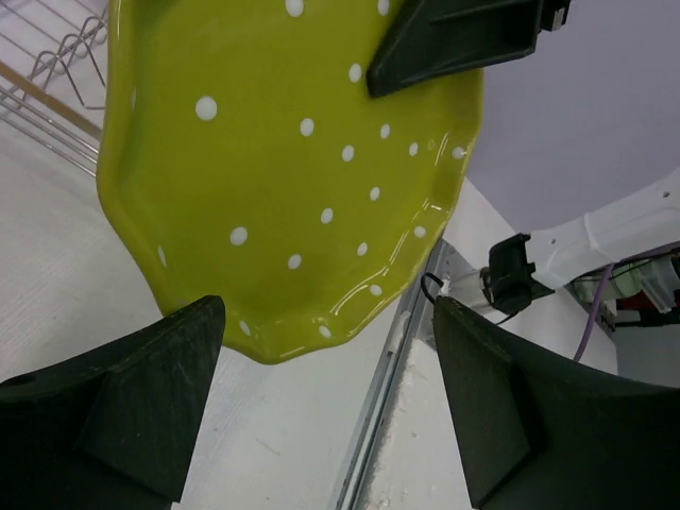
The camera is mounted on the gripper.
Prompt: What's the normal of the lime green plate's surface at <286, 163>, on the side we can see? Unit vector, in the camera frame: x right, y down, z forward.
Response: [0.66, 0.35, -0.66]

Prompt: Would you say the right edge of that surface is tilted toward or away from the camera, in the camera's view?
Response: away

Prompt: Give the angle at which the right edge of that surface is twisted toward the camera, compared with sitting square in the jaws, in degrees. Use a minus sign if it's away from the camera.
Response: -42

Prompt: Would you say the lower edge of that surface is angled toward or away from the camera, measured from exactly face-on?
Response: away

